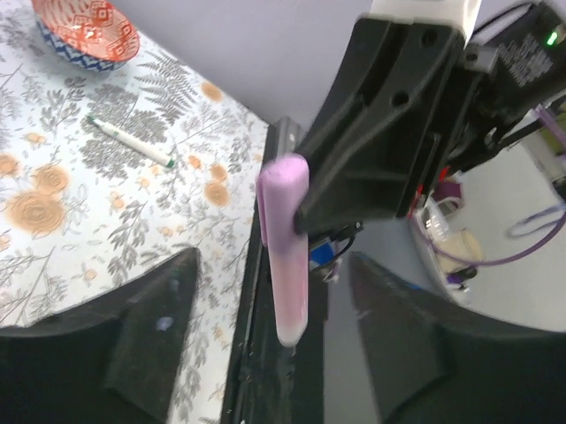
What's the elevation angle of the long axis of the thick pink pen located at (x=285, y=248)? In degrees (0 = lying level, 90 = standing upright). 43°
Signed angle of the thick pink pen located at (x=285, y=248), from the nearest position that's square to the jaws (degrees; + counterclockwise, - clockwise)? 5
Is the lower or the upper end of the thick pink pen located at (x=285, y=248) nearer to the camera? the upper end
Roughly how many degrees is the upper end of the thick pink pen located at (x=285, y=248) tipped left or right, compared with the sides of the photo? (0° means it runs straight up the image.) left by 5°
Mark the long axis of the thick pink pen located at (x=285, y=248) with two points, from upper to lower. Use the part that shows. (x=276, y=154) and (x=294, y=346)
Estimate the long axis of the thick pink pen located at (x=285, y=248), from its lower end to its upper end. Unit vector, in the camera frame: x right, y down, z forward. (-0.07, -0.81, -0.59)
